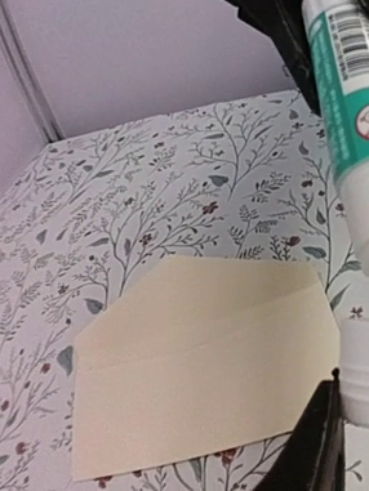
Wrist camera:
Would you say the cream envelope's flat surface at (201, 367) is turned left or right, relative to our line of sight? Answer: left
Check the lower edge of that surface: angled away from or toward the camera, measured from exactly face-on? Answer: toward the camera
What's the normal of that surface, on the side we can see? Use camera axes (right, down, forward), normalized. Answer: (-0.41, -0.70, -0.58)
